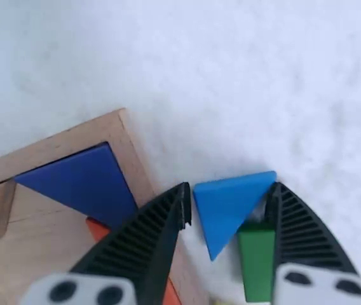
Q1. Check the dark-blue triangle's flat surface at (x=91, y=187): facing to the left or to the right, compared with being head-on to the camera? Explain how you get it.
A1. Normal (right, down, forward): [-0.17, 0.28, -0.95]
Result: Left

